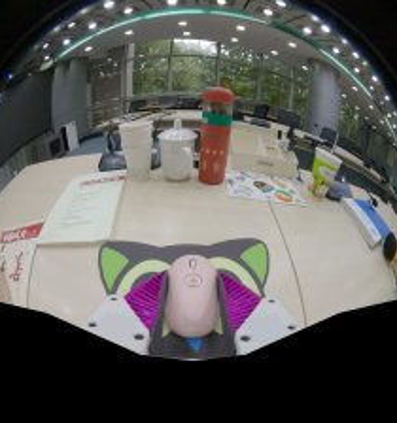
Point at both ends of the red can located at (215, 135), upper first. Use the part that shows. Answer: (219, 87) and (210, 184)
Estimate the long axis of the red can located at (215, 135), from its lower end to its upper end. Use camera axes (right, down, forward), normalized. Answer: (0.07, -0.81, -0.58)
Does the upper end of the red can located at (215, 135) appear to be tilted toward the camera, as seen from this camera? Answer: yep
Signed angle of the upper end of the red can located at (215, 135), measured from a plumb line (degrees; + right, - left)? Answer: 0
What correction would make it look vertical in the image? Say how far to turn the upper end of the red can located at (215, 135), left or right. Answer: turn it left by 5°
